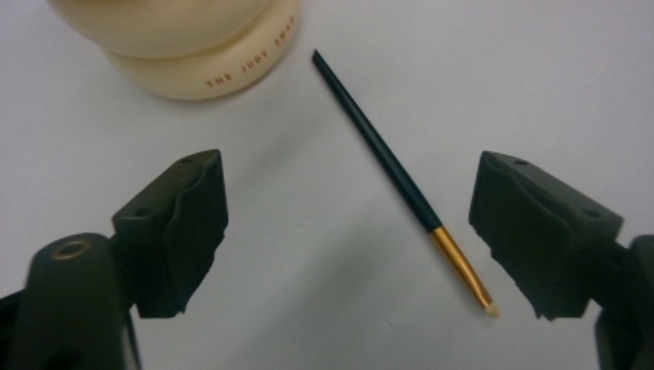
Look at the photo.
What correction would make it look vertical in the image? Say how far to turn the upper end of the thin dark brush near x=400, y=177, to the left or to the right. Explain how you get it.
Ends: upper x=312, y=52; lower x=496, y=315
Result: Turn it 35 deg right.

